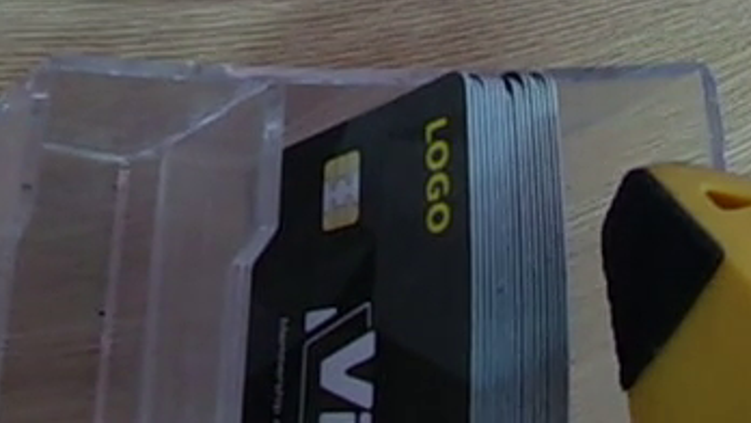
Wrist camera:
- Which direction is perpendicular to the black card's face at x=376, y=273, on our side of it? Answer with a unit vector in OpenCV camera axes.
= x=-0.73, y=-0.16, z=-0.67
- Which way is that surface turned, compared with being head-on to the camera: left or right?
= Left.
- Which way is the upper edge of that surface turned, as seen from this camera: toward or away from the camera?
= Away.
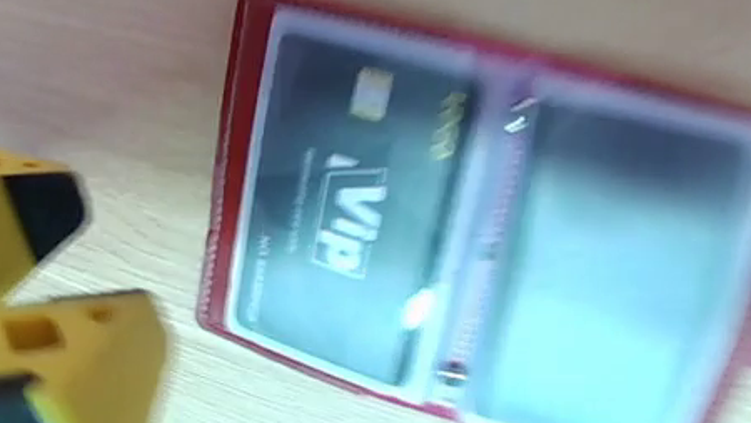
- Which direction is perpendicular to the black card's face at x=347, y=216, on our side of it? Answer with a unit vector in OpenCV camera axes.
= x=-0.35, y=0.23, z=-0.91
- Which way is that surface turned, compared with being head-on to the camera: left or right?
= Left.
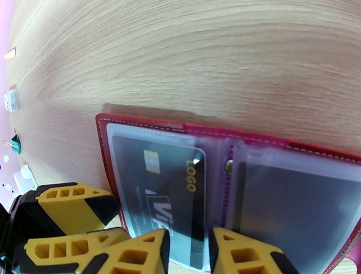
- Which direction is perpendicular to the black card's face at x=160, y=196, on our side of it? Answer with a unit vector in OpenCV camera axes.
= x=-0.47, y=0.30, z=-0.83
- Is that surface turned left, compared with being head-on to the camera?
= Yes.
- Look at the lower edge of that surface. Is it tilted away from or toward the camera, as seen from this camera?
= Away.
